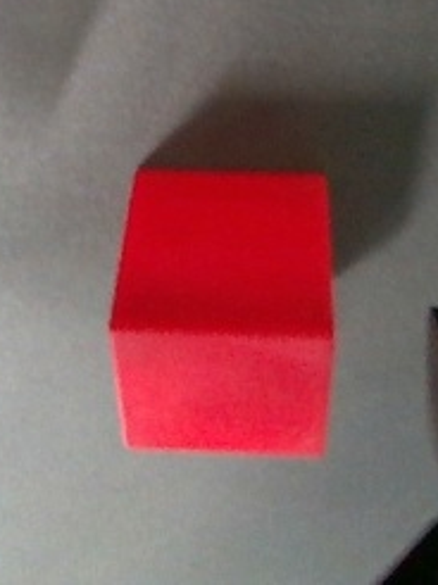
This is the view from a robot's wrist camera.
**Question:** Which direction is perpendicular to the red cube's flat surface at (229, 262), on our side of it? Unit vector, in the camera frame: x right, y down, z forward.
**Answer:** (0.00, -0.63, -0.78)

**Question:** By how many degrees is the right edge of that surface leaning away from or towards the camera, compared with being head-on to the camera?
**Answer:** 0°

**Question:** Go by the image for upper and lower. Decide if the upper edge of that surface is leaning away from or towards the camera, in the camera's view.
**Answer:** Away from the camera

